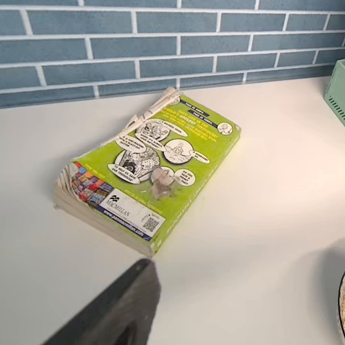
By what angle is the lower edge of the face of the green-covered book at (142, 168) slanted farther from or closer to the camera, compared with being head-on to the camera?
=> Closer by 35°.
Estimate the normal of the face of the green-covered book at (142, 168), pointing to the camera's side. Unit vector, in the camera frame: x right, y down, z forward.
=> x=0.11, y=-0.56, z=-0.82
